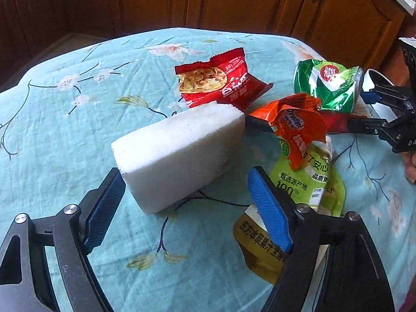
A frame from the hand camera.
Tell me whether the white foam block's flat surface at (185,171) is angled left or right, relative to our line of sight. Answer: right
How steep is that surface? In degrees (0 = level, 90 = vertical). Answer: 75 deg
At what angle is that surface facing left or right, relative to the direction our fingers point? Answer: 35 deg right
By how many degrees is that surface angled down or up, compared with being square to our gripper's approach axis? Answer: 19 deg down
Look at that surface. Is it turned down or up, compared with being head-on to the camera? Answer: down
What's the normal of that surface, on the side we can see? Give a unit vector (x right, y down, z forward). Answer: (0.62, 0.60, -0.51)
